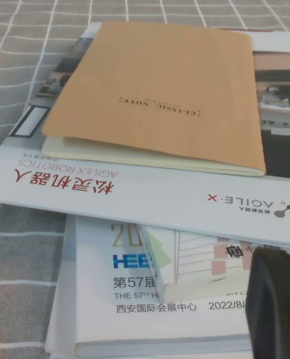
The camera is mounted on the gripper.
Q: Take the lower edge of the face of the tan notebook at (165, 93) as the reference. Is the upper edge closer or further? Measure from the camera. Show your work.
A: Normal (right, down, forward): x=0.10, y=-0.75, z=-0.65
Result: Further
